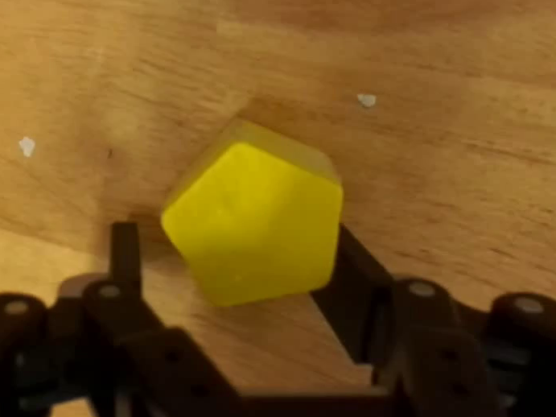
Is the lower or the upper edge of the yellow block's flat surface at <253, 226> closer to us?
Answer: upper
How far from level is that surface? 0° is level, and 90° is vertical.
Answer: 3°
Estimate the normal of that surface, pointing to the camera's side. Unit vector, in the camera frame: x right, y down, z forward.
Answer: [0.03, 0.31, -0.95]
